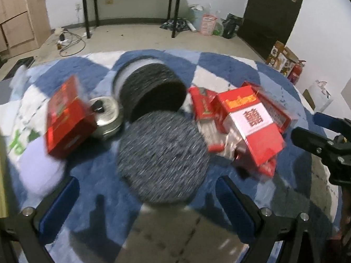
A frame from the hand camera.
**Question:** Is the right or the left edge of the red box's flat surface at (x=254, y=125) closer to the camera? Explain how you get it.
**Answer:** Normal (right, down, forward): x=0.08, y=-0.44, z=-0.89
Result: left

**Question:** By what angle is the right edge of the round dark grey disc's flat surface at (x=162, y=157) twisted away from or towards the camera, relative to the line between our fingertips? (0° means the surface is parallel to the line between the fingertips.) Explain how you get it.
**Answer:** Normal (right, down, forward): x=0.02, y=-0.25, z=-0.97
Line between the fingertips: x=0.98, y=0.01, z=0.19
Result: 10° towards

